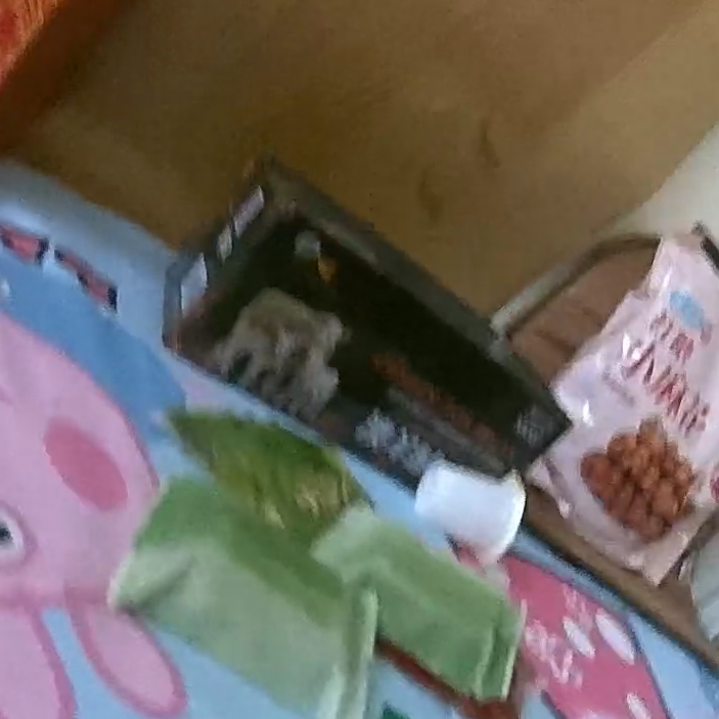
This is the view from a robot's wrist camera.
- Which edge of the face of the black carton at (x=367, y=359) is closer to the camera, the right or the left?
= left
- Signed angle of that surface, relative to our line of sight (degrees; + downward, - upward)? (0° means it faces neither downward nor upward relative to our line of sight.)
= 25
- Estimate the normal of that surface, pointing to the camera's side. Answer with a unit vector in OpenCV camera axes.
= (0.21, 0.42, -0.88)
